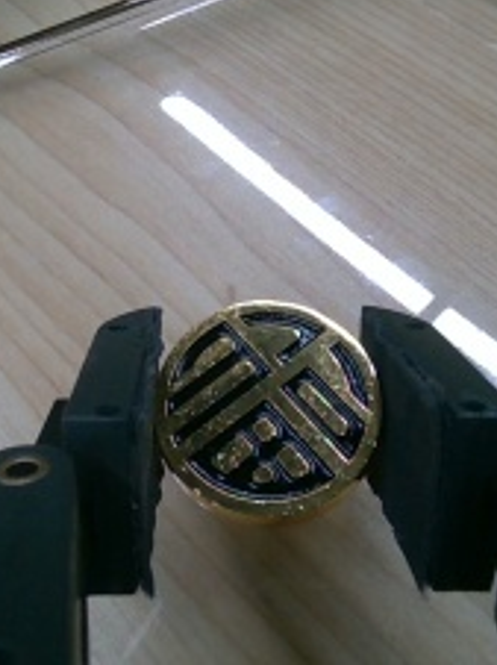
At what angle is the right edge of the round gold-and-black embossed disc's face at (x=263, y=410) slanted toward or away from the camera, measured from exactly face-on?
toward by 1°
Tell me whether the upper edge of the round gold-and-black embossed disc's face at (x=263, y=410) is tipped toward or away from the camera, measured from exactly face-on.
away
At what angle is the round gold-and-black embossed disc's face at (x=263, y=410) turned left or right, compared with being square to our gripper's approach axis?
left by 8°
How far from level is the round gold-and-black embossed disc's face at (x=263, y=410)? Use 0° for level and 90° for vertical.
2°
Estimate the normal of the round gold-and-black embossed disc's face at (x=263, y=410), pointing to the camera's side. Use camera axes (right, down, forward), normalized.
[-0.03, -0.39, -0.92]
